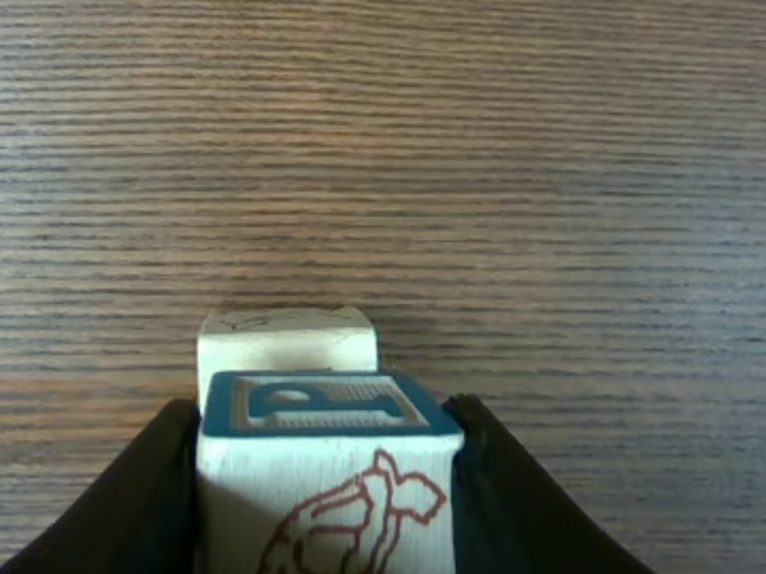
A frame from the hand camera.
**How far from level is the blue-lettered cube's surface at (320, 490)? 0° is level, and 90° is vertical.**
3 deg

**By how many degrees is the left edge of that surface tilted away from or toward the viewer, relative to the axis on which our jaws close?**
Toward the viewer by 6 deg

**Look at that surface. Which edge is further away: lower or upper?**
The lower edge

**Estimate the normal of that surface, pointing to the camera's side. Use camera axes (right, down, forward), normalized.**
x=0.18, y=0.16, z=-0.97

